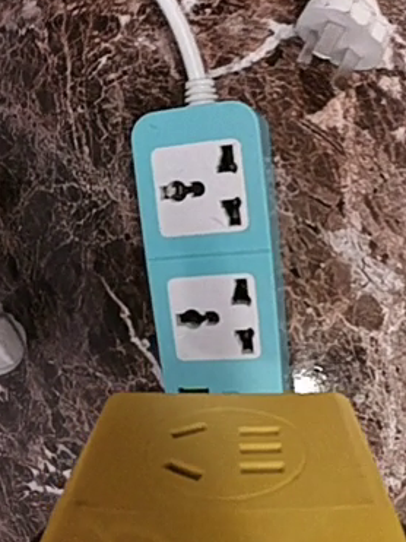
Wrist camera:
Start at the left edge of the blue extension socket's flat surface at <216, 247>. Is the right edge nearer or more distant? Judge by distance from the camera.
nearer

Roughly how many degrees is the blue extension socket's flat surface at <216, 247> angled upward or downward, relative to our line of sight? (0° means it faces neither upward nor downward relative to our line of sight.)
down by 10°

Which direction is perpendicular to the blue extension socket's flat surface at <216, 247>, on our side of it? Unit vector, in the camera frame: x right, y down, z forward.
[-0.22, 0.22, -0.95]

